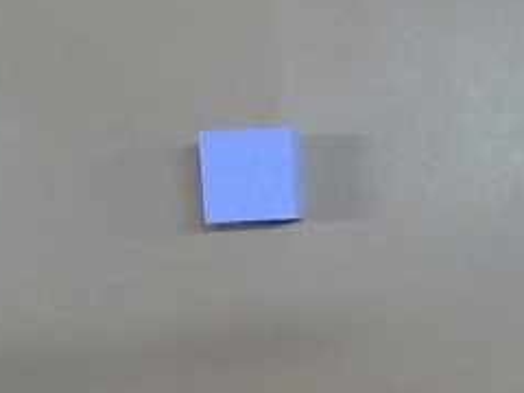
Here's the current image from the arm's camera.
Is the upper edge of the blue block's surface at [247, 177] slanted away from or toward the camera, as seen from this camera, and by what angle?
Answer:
Away from the camera by 2°
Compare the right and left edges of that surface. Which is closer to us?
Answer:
The right edge
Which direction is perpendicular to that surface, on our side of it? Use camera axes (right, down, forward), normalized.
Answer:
(-0.17, -0.01, -0.99)
